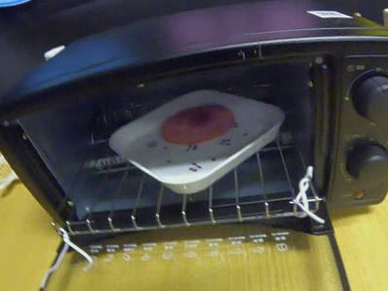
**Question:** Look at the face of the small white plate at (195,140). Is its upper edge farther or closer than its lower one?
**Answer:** Farther

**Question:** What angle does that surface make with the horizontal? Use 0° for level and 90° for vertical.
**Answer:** 1°

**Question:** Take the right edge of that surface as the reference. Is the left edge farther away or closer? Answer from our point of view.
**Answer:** Farther away

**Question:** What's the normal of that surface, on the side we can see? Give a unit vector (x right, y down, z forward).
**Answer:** x=-0.22, y=-0.79, z=-0.57

